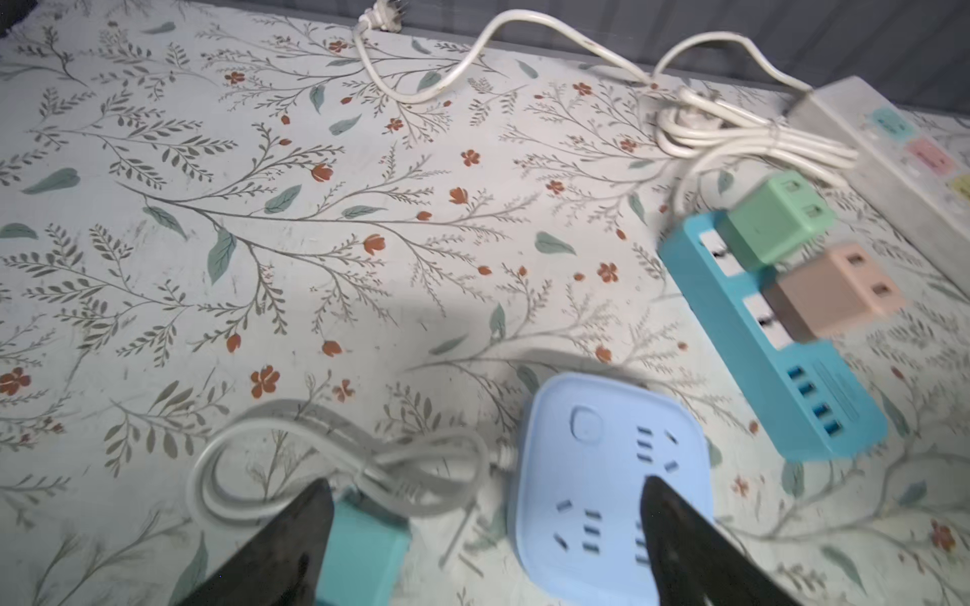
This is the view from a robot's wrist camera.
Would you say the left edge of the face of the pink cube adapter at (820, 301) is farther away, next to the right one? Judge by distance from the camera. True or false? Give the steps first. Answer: Normal (right, down, forward): x=-0.94, y=0.24, z=-0.26
Result: True
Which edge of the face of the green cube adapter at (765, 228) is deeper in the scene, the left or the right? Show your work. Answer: Normal (right, down, forward): x=-0.92, y=0.30, z=-0.26
Result: Left
